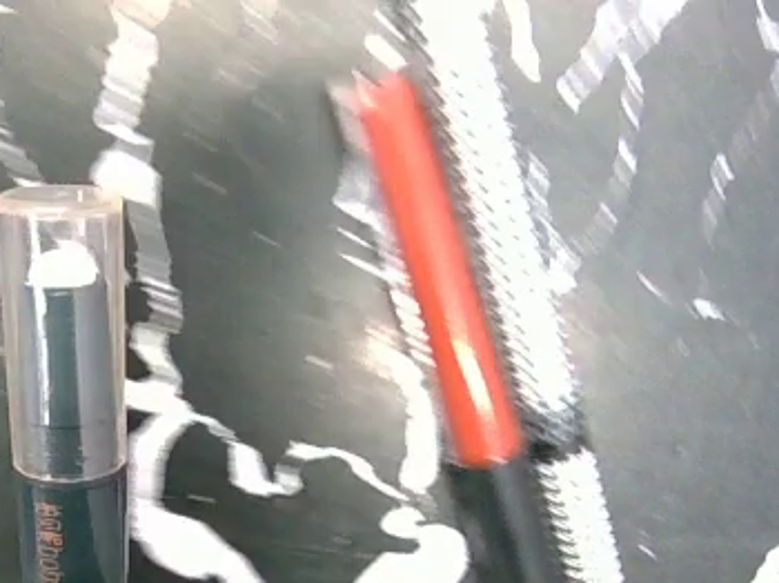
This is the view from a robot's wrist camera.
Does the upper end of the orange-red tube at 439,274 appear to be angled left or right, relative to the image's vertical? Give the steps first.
Ends: upper 376,70; lower 497,464
Result: left
